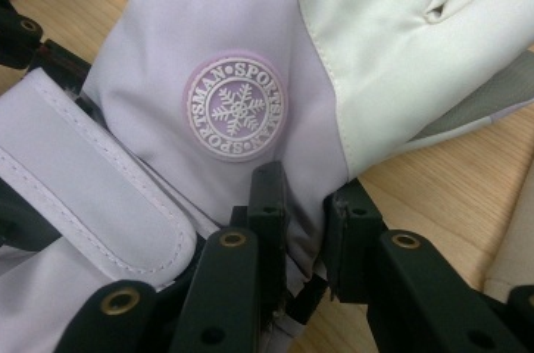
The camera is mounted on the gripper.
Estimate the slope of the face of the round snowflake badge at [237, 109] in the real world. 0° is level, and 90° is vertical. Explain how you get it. Normal (right, down, forward): [0.12, 0.17, -0.98]
Up: [-0.02, -0.42, -0.91]
Result: 35 degrees.
